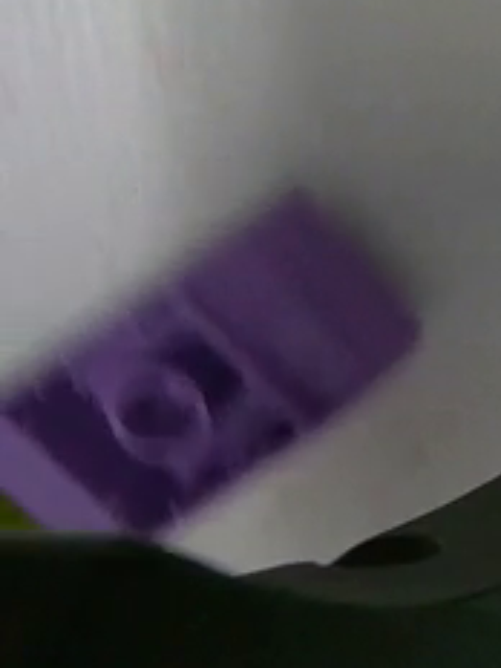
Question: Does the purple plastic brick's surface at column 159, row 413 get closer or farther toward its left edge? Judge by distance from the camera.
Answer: farther

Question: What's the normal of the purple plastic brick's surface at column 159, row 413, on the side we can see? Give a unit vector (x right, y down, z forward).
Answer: (-0.30, 0.29, -0.91)

